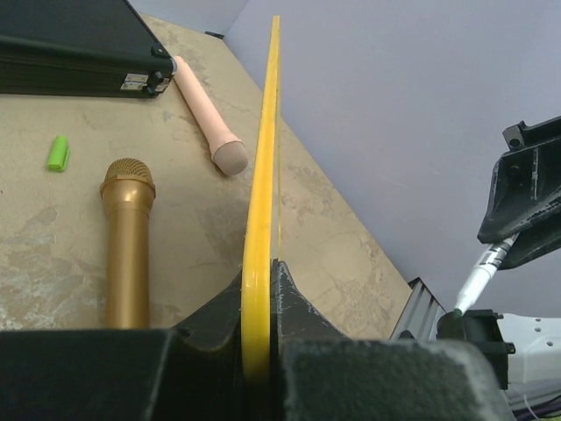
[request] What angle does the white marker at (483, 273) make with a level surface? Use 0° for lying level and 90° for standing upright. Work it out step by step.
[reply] Ends: upper (512, 231); lower (455, 314)
Axis, lower to upper (right, down, forward): (0.71, -0.49, 0.50)
Up: (0.63, -0.57, -0.53)
Result: 28 deg
